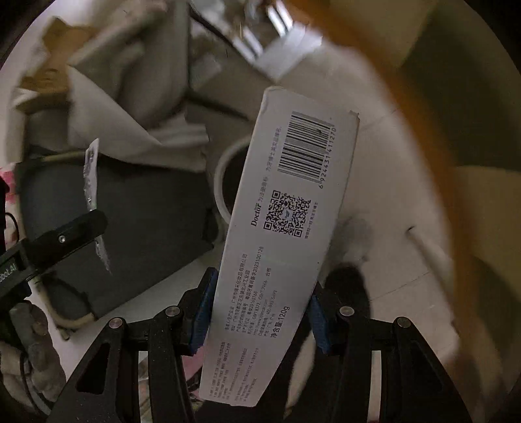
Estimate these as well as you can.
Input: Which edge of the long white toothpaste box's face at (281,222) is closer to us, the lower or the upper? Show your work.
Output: Normal (right, down, forward): x=0.01, y=0.12, z=-0.99
Result: Upper
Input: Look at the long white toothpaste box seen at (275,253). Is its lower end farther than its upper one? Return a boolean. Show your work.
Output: Ends: lower (225,407); upper (314,94)
Axis, upper to lower (right, down, forward): x=-0.24, y=0.97, z=0.10
Result: True
